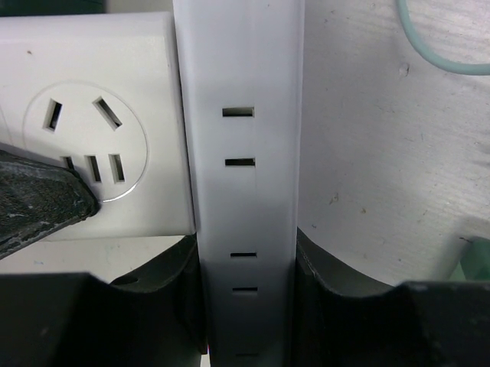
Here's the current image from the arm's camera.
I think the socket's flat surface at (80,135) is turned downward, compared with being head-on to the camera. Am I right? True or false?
true

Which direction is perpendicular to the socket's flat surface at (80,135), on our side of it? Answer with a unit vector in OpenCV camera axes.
(0.03, 0.31, -0.95)

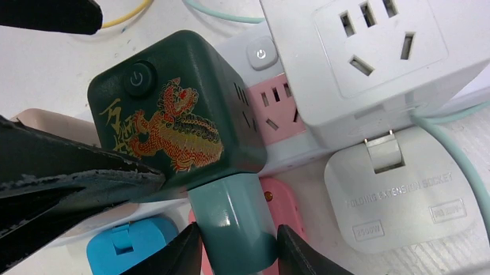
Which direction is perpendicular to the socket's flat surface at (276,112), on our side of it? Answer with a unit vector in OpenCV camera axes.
(-0.22, -0.11, -0.97)

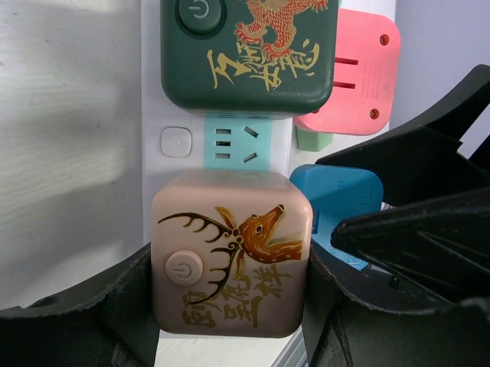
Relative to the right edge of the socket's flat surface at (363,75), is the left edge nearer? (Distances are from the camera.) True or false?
true

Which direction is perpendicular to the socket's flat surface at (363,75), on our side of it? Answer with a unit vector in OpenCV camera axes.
(0.12, 0.11, -0.99)

